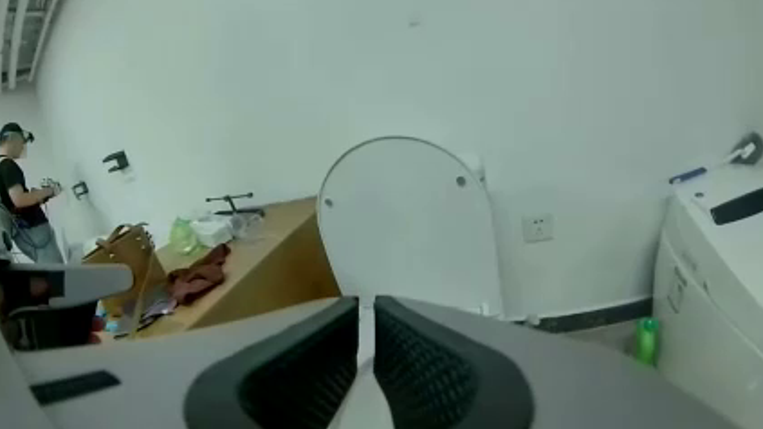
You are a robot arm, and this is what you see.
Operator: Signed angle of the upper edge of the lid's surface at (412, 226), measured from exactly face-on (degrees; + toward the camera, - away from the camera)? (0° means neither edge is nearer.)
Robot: 26
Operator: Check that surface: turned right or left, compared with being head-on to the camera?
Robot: left
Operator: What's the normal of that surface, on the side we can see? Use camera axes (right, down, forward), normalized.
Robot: x=-0.30, y=0.38, z=-0.87
